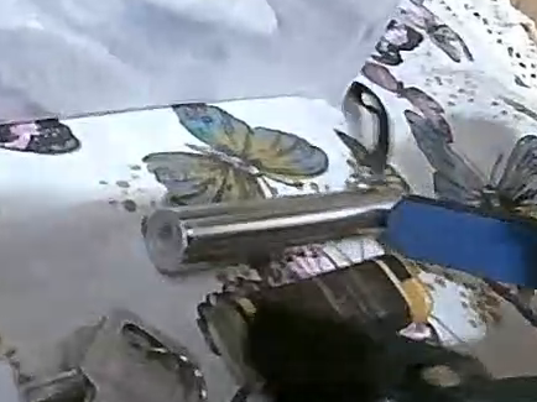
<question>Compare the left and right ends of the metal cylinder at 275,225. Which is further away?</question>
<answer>right</answer>
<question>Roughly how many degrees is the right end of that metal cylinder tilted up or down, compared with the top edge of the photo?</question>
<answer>up by 11 degrees</answer>
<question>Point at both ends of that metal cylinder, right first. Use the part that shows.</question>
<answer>403,201 and 145,249</answer>
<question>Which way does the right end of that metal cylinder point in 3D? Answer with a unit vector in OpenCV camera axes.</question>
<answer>(0.74, -0.12, 0.66)</answer>
